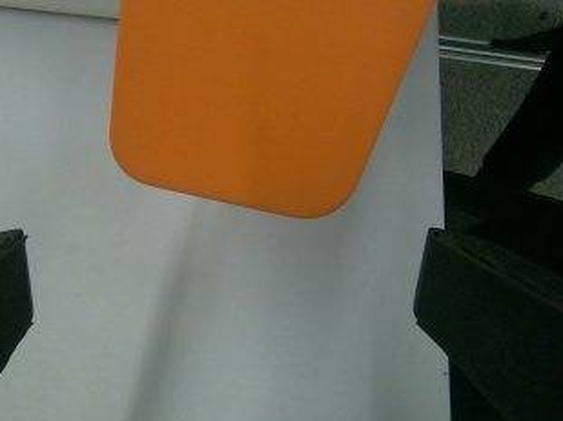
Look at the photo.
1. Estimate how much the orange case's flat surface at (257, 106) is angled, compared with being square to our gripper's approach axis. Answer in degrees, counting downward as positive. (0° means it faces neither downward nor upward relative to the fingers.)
8
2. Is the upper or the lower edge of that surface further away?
lower
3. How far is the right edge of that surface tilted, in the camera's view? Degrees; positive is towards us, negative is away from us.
-2
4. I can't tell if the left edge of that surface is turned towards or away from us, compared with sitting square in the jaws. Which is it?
away
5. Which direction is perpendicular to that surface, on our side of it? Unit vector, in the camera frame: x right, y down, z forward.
(0.09, 0.41, -0.91)
